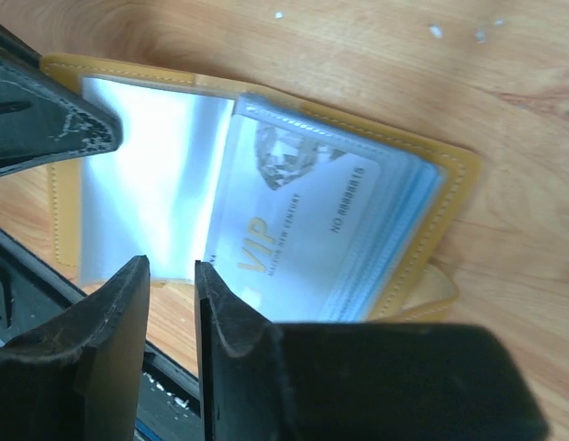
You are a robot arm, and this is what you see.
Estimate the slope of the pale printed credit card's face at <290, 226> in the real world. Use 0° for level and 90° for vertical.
10°
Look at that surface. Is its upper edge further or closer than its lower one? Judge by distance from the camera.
closer
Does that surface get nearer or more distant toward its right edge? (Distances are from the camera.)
nearer
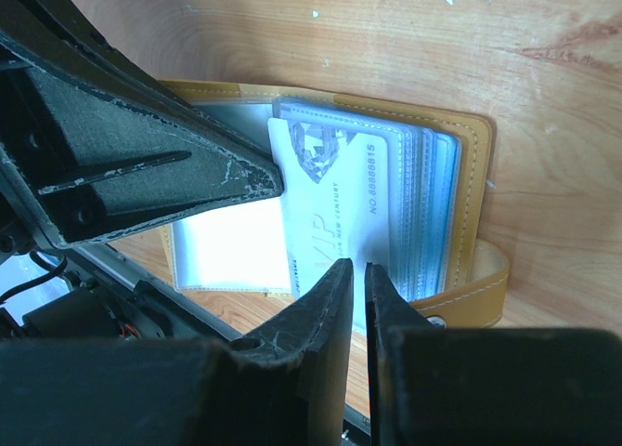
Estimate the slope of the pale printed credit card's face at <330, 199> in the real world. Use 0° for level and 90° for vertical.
2°
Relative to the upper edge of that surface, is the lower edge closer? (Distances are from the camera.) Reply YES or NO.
NO
